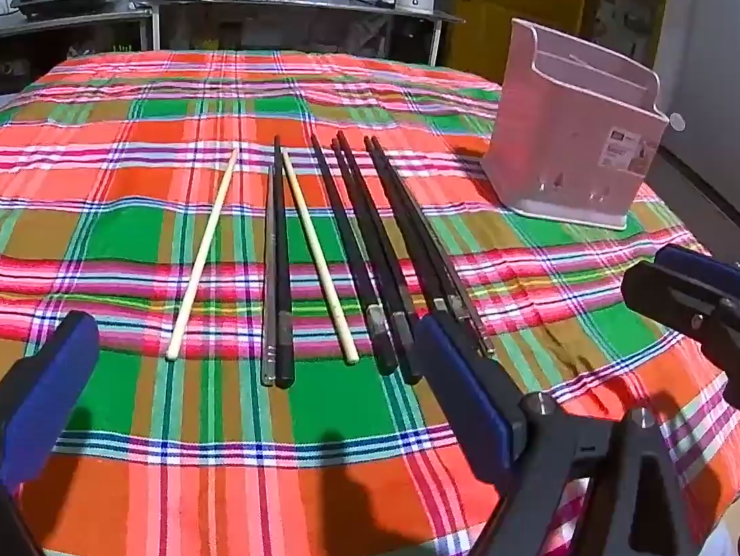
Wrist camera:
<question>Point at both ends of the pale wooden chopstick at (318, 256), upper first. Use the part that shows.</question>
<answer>(281, 148) and (352, 364)</answer>
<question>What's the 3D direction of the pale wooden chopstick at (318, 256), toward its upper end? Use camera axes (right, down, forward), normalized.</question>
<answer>(-0.31, -0.71, 0.63)</answer>
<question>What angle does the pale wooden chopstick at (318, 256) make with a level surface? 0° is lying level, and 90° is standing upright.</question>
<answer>0 degrees</answer>
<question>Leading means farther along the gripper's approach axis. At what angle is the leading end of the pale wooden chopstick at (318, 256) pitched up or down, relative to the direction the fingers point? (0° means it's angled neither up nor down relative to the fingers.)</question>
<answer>up by 20 degrees</answer>
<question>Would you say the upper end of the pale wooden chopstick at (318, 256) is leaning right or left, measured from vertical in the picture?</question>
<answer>left</answer>
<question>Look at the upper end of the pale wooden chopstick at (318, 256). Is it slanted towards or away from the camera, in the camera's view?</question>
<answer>away from the camera</answer>
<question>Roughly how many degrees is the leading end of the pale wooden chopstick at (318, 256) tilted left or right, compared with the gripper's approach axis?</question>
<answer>left by 6 degrees</answer>
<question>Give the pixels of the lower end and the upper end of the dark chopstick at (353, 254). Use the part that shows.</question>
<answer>(389, 373) and (311, 135)</answer>
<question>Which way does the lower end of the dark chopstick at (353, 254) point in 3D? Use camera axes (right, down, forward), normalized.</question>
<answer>(0.25, 0.70, -0.67)</answer>
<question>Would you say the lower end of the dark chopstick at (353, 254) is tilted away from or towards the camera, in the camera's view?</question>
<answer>towards the camera</answer>
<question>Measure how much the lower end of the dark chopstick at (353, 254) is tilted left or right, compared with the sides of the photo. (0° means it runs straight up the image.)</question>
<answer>right by 18 degrees</answer>
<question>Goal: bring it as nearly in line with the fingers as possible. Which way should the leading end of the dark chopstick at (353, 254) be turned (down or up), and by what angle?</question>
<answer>turn it down by 19 degrees</answer>
